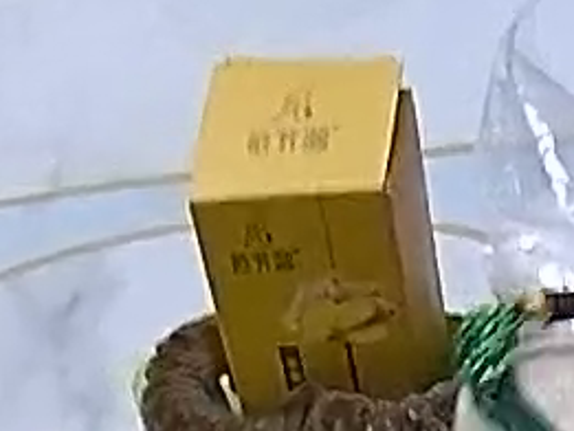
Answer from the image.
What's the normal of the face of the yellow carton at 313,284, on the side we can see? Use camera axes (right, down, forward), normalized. [-0.16, 0.57, -0.81]
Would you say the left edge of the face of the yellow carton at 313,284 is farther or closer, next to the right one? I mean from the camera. farther
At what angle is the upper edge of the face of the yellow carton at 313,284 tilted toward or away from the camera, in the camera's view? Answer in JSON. {"direction": "toward", "degrees": 37}
